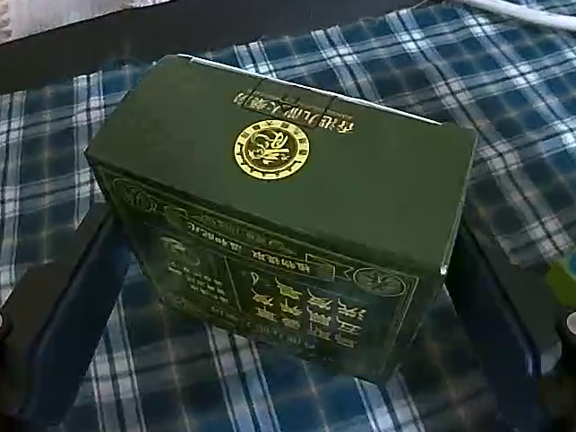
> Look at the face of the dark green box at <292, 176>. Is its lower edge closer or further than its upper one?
closer
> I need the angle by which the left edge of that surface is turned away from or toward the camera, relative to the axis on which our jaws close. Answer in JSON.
{"direction": "away", "degrees": 4}
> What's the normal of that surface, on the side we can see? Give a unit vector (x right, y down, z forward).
(-0.04, -0.46, -0.89)
